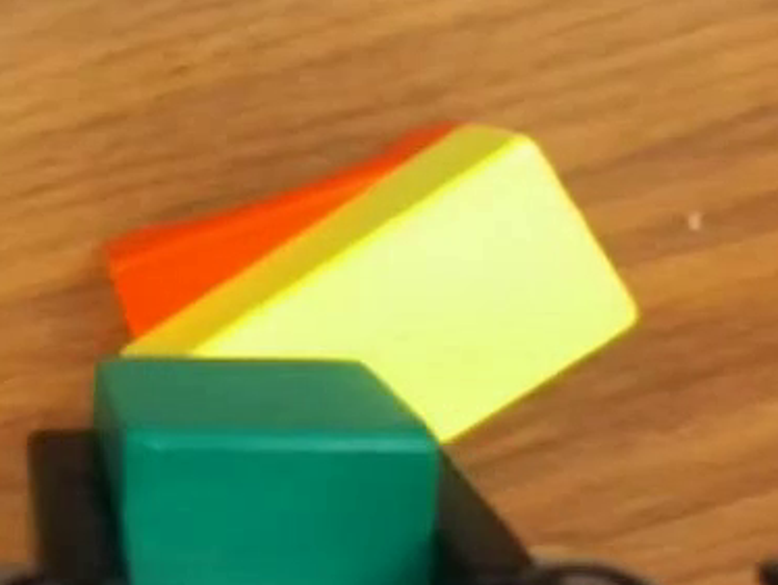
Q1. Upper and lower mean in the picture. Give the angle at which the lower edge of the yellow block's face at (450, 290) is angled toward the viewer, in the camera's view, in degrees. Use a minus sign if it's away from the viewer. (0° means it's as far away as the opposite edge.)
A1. -7

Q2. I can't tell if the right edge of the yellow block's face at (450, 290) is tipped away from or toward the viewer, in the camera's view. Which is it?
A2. Away

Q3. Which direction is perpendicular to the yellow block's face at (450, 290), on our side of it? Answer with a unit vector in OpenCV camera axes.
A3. [0.25, 0.12, -0.96]

